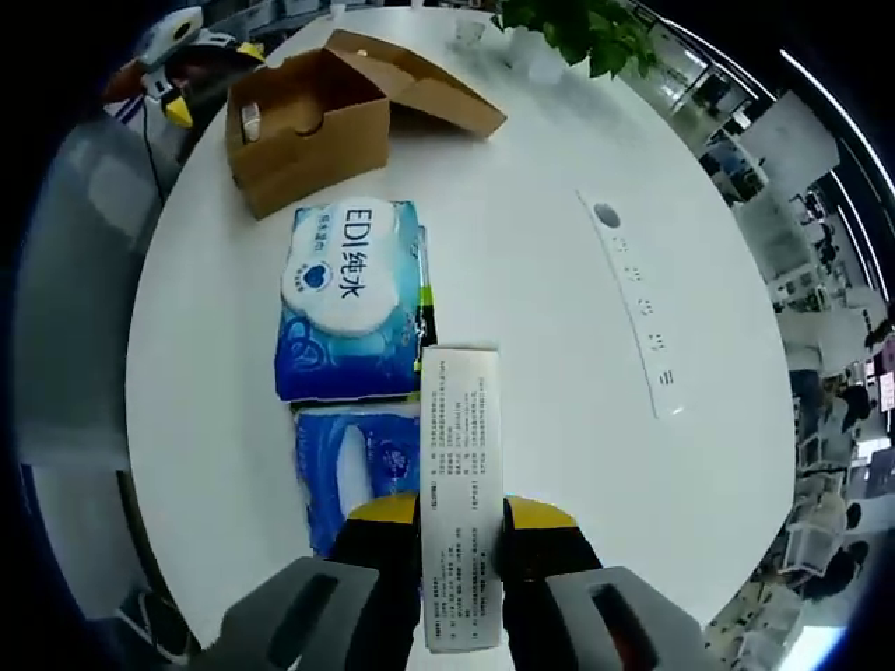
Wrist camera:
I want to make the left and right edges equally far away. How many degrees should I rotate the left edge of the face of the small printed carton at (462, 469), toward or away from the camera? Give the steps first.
Normal (right, down, forward): [0.06, -0.40, -0.91]
Result: turn it away from the camera by 6 degrees

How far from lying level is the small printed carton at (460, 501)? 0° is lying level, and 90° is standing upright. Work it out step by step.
Ends: lower (460, 652); upper (461, 345)
Axis, upper to lower (right, down, forward): [-0.02, 0.92, -0.39]
Up: [0.15, -0.30, -0.94]
Result: 5 degrees

